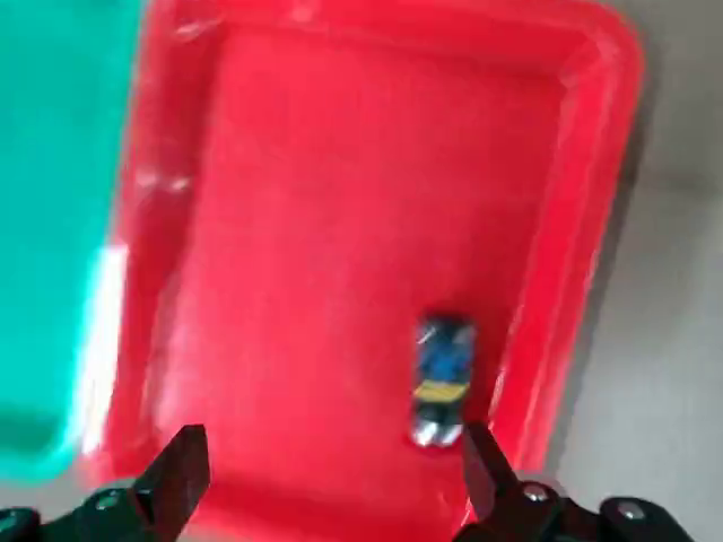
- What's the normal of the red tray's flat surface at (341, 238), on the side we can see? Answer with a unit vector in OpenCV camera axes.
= (-0.09, 0.07, -0.99)
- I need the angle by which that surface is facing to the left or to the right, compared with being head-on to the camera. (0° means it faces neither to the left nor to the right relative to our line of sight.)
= 8 deg to the left
